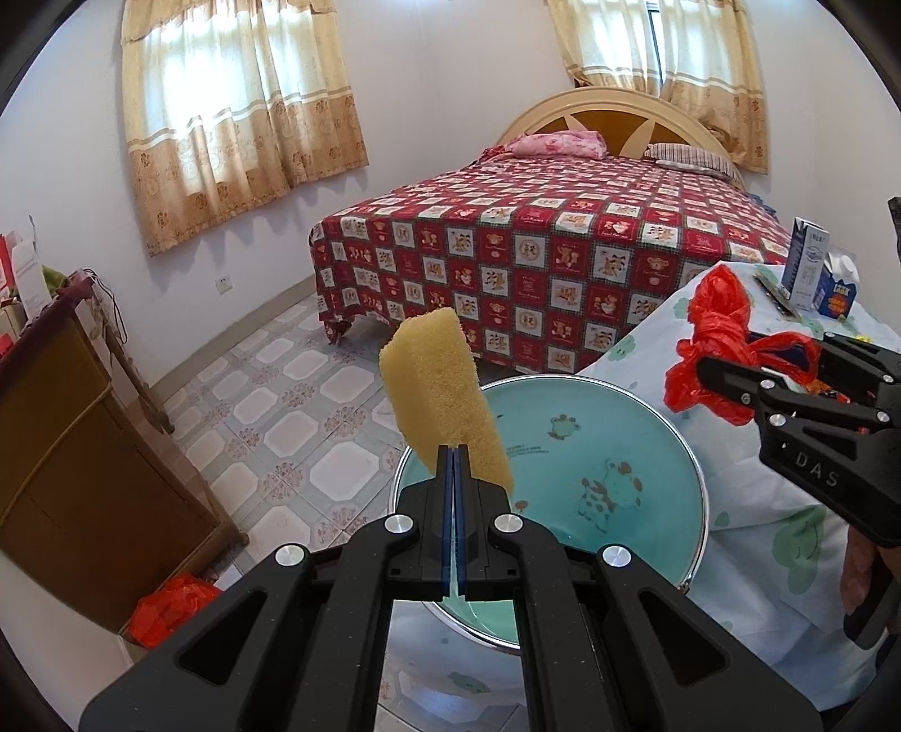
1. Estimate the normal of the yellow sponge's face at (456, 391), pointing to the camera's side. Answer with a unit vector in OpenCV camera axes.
(0.48, -0.01, -0.87)
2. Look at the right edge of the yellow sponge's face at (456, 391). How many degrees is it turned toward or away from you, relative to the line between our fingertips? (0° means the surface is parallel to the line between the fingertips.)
away from me by 28°
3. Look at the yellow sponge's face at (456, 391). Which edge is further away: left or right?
the right edge
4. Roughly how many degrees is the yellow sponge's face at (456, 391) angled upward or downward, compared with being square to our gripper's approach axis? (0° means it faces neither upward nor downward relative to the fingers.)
upward by 16°
